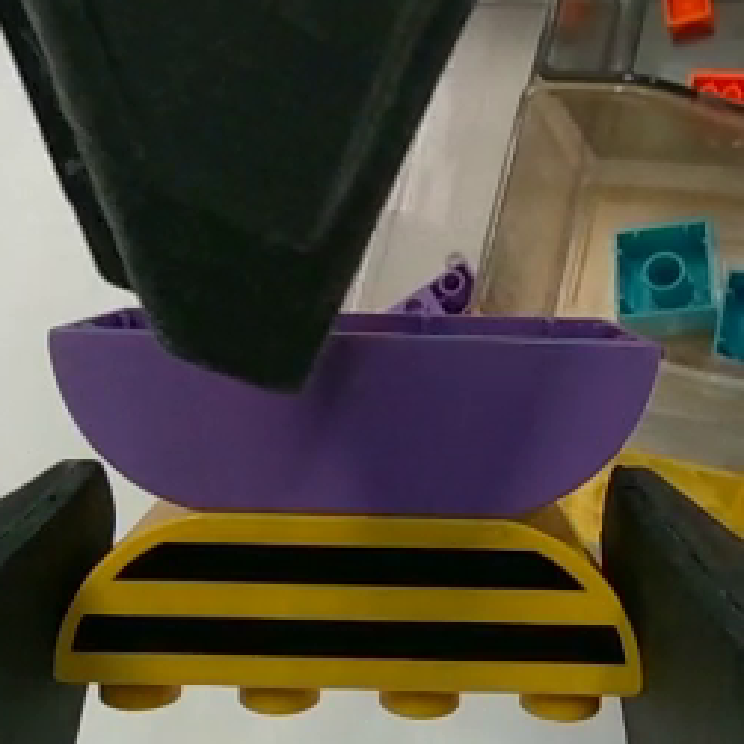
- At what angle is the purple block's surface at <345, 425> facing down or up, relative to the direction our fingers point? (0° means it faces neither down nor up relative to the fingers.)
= up by 39 degrees
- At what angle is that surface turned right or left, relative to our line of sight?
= left by 2 degrees
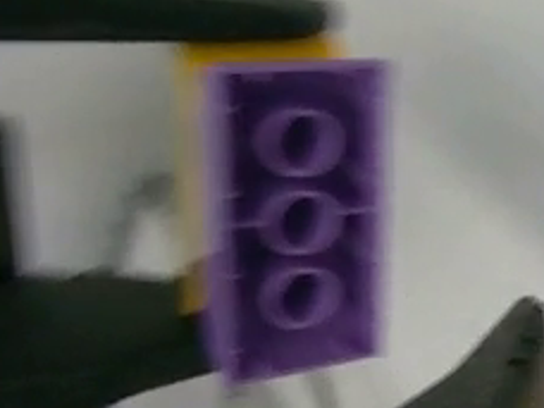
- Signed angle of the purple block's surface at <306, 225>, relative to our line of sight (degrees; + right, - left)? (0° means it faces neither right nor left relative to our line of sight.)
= 17
